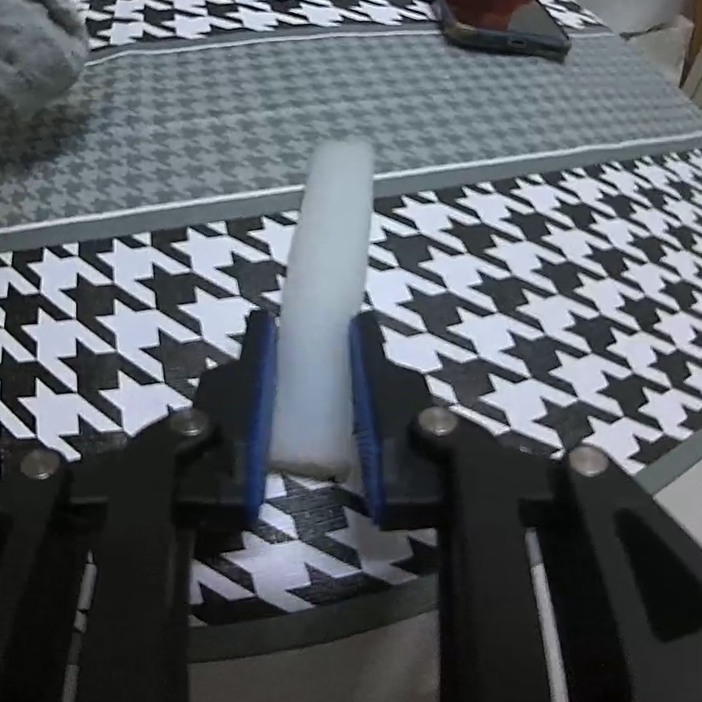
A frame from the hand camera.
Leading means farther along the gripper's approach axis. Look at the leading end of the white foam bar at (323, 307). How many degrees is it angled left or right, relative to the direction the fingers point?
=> right by 8°
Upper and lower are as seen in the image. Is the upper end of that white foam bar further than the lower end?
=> yes
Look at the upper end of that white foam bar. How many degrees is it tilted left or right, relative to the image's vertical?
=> right by 8°
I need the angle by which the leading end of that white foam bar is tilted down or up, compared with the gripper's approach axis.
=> up by 28°
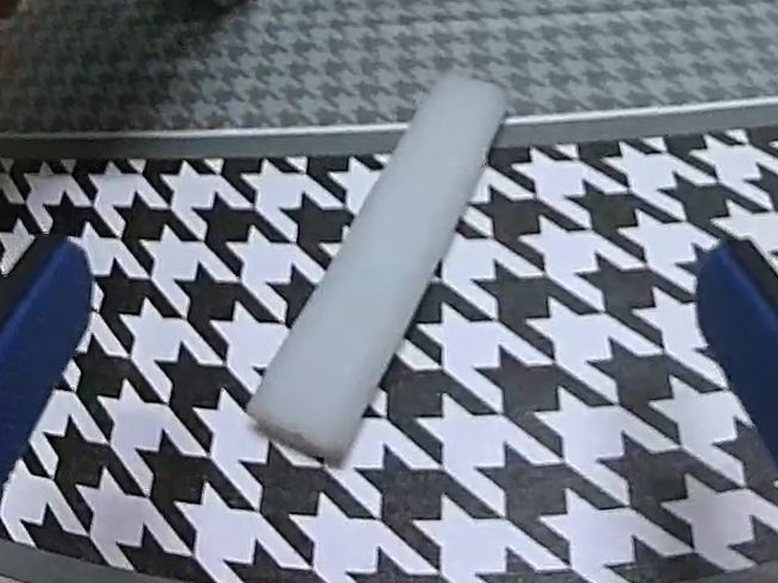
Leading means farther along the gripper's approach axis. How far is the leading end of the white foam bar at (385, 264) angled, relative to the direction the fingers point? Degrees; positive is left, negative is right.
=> -25
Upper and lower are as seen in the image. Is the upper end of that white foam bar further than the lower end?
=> yes
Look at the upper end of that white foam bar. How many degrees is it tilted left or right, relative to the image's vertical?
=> right by 27°
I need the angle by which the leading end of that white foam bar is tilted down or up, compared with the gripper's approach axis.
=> up by 27°
